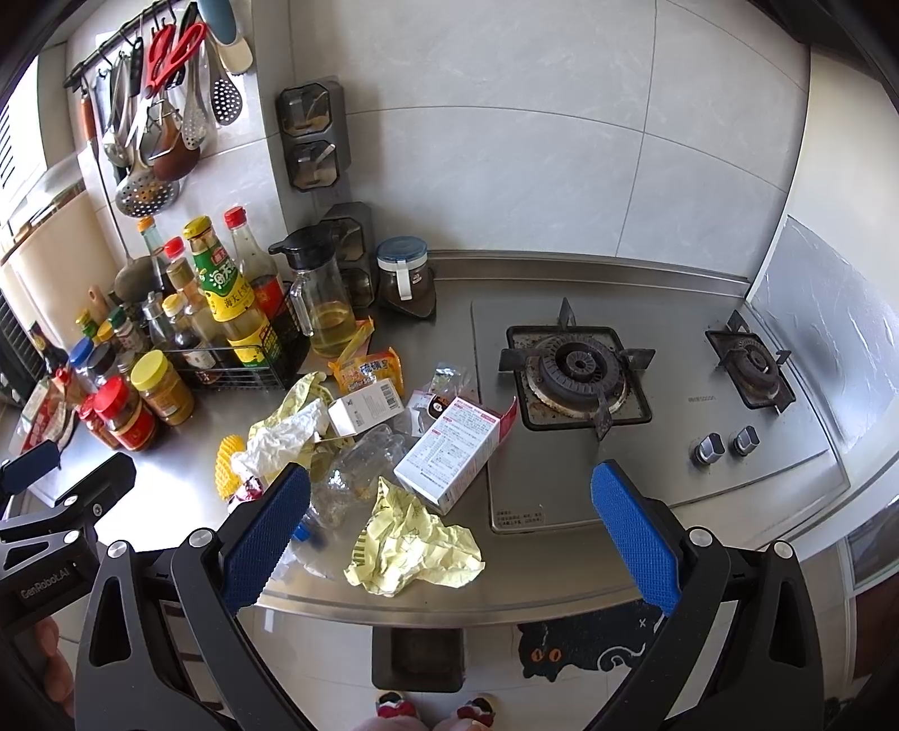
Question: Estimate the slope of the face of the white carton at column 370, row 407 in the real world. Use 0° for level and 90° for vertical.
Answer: 43°

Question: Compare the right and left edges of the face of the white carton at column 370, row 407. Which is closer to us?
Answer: left

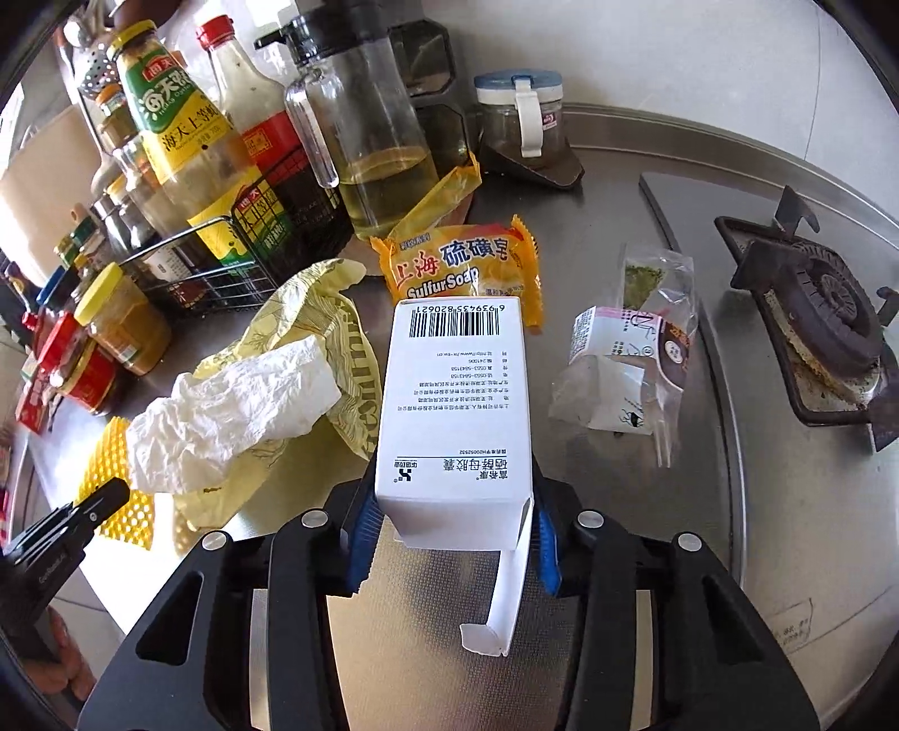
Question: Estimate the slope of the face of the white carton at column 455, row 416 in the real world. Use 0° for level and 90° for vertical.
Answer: 6°

